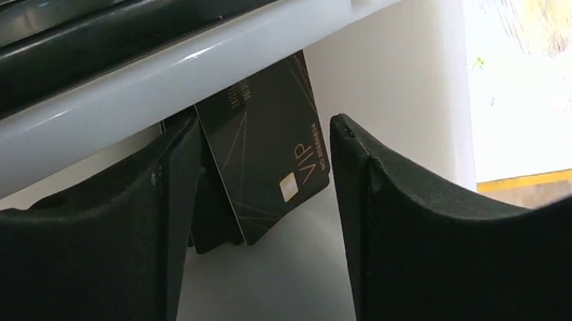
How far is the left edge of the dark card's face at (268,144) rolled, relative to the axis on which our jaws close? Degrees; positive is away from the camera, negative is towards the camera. -31
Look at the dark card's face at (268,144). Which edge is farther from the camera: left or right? Right
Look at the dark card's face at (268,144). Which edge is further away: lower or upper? Lower
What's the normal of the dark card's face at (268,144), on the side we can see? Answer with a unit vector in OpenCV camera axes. [0.55, 0.38, -0.75]
